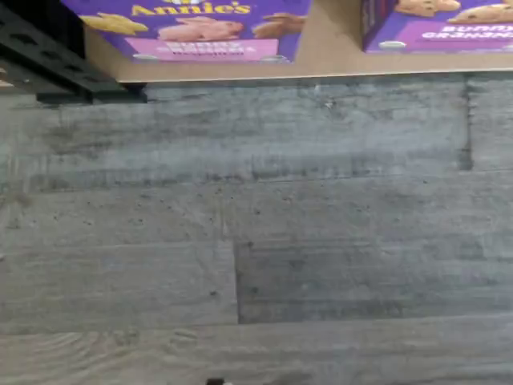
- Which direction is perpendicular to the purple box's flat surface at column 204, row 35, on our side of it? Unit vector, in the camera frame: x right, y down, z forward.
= (0.01, 1.00, 0.04)
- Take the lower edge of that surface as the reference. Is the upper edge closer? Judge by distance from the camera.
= Yes.
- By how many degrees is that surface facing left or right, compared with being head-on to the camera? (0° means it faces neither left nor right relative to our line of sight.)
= 0°.
